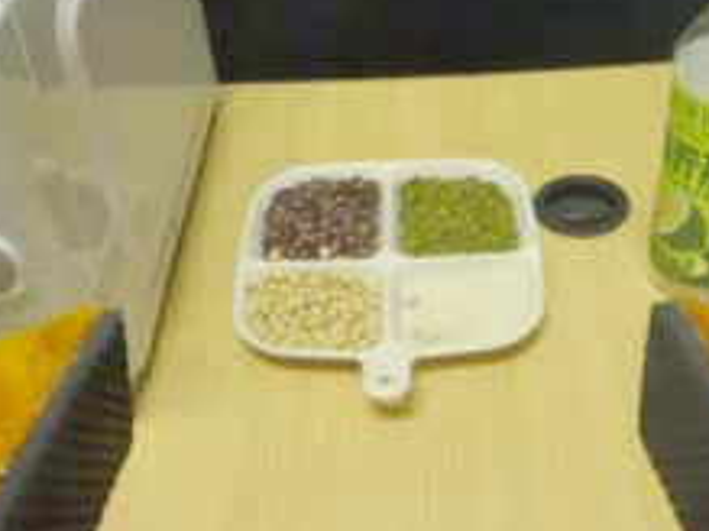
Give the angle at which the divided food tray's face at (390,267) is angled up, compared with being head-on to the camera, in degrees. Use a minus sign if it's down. 43
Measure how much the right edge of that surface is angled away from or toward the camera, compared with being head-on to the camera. Toward the camera by 6°.
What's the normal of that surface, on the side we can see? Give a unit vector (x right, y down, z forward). [-0.09, -0.68, -0.73]
